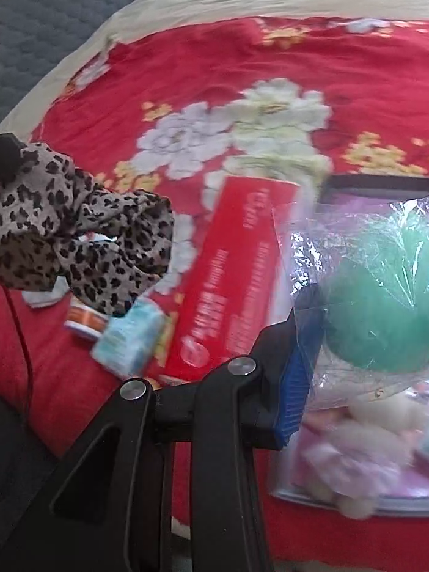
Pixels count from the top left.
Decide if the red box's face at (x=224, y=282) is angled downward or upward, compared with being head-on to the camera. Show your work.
Normal (right, down, forward): x=-0.28, y=-0.42, z=-0.86
Result: up

